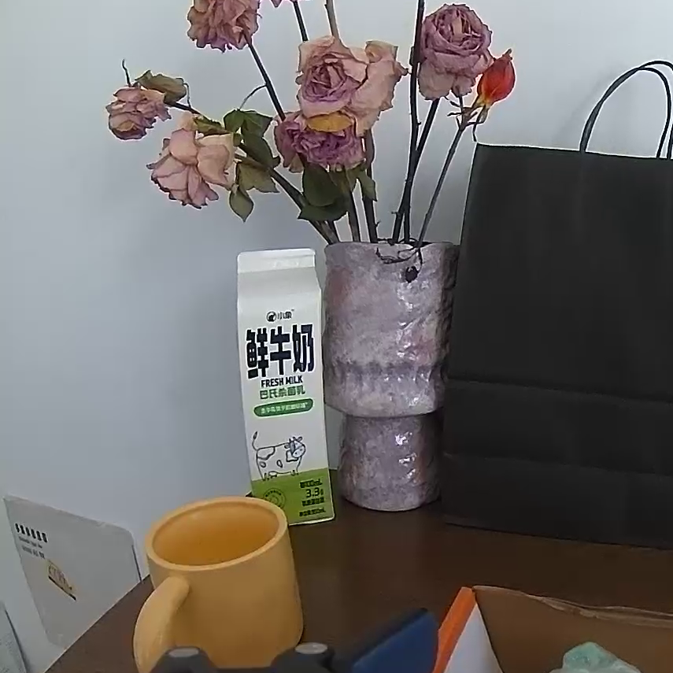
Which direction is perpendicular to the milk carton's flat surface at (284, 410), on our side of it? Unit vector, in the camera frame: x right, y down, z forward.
(0.19, 0.12, -0.98)
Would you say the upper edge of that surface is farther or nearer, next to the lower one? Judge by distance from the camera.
nearer
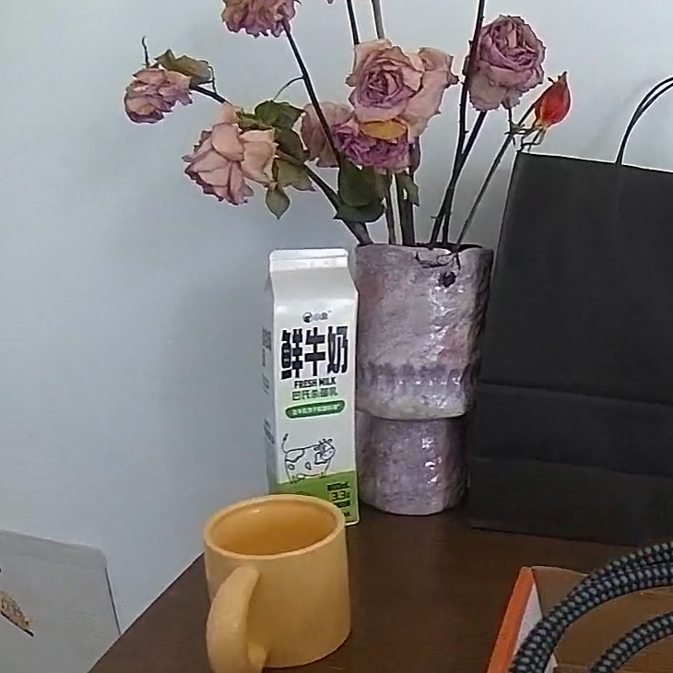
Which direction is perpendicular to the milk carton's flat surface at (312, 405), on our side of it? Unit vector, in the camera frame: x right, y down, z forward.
(0.25, 0.12, -0.96)
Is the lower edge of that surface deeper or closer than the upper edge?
deeper
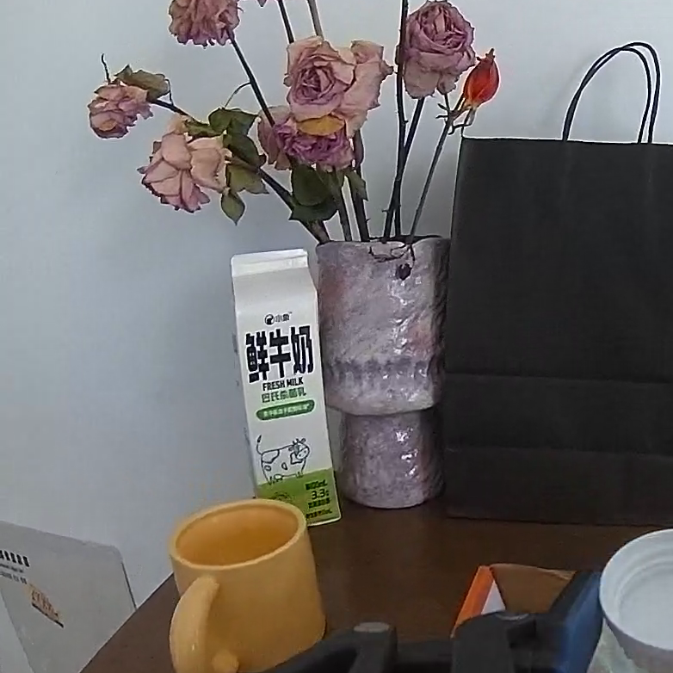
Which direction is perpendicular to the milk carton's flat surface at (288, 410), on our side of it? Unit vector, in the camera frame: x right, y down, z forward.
(0.25, 0.12, -0.96)
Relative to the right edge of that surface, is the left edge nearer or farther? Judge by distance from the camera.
nearer
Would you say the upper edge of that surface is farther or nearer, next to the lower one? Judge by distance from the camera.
nearer
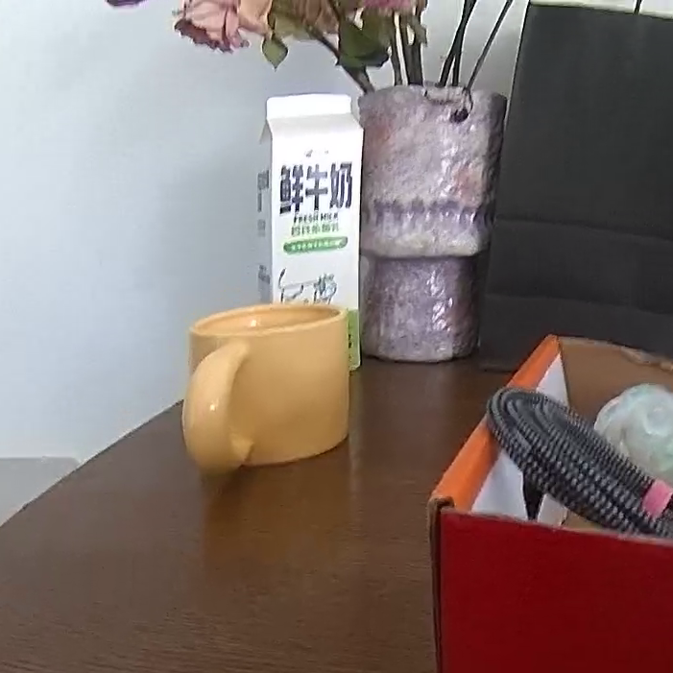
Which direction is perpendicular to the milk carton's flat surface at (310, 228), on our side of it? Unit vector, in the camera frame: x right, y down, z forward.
(0.27, 0.15, -0.95)
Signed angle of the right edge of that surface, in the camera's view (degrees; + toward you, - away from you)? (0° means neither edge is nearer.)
-13
